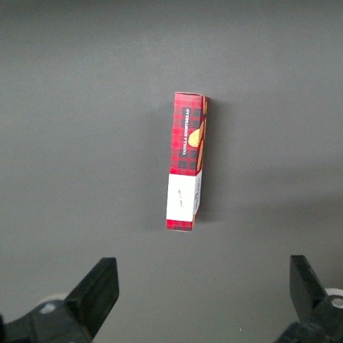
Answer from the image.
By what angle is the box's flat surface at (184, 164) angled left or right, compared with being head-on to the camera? Left by 9 degrees
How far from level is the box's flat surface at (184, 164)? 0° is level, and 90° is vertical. 1 degree
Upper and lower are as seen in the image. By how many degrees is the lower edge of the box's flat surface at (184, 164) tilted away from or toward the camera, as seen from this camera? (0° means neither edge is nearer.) Away by 11 degrees
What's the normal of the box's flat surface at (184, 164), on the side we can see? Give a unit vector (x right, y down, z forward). x=-0.19, y=0.21, z=-0.96
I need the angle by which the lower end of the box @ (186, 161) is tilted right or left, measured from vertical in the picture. Left by 4 degrees
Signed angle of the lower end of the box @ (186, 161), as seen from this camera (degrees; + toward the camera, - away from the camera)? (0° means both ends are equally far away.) -13
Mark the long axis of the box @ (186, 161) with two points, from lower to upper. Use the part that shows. (181, 231) and (191, 92)
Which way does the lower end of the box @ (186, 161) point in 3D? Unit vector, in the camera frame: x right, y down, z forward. x=-0.06, y=0.97, z=0.24
